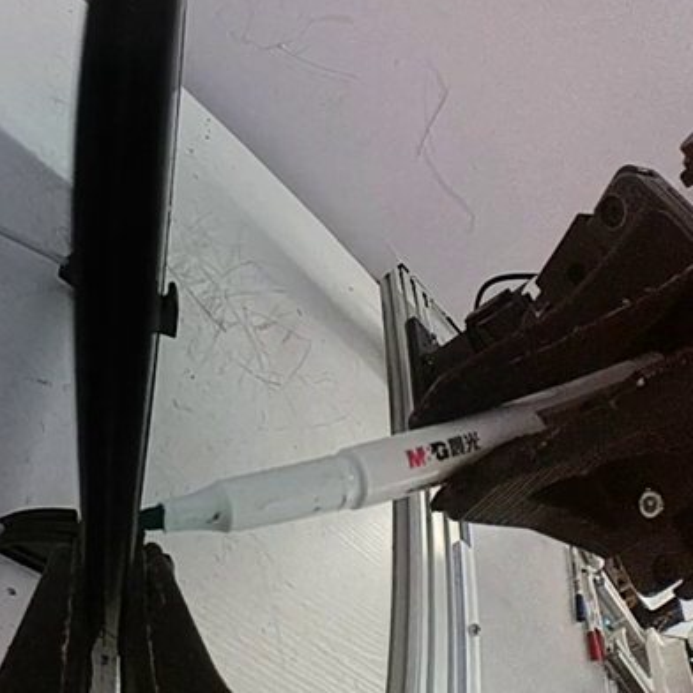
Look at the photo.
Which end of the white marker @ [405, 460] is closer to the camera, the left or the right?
The left end.
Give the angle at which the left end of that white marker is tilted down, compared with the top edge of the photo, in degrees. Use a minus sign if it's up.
19
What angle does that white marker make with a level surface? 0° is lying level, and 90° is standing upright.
38 deg.
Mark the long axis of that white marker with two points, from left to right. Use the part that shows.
[143, 529] and [657, 354]
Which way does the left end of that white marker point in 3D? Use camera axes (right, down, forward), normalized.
x=-0.87, y=0.19, z=-0.44
